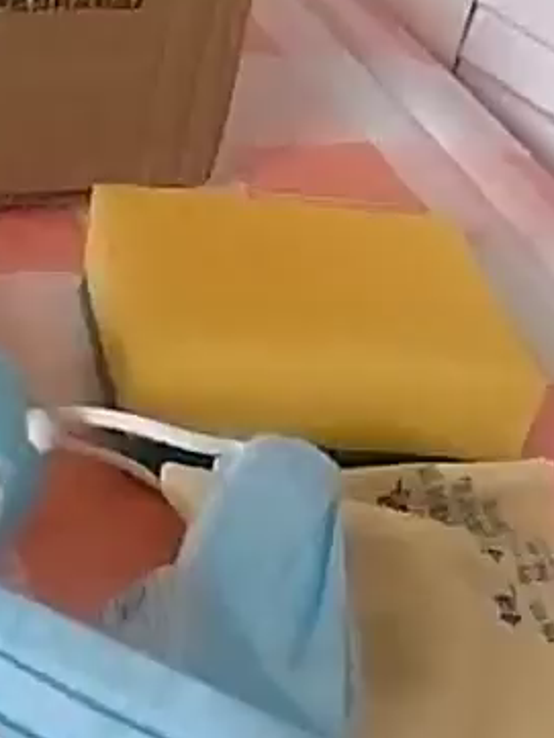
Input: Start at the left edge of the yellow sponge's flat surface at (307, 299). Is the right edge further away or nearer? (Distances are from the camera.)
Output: Further away
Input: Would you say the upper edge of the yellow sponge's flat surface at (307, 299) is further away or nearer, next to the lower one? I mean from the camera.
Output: Further away
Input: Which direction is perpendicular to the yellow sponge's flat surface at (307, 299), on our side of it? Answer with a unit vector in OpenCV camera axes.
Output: [0.24, -0.77, -0.59]
